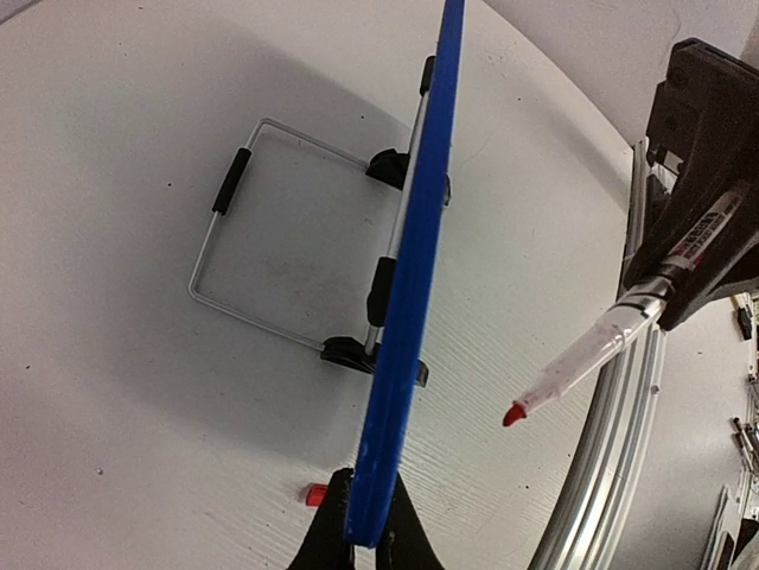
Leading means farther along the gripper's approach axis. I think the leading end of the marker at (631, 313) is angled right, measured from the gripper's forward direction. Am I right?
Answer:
Yes.
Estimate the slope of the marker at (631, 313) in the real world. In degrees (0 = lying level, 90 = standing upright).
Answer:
24°.
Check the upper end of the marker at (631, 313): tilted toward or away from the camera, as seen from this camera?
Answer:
Away from the camera.
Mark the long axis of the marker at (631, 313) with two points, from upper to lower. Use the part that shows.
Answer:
(744, 183) and (503, 424)
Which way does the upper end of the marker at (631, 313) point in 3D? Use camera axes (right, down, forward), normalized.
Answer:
[0.83, -0.55, 0.11]
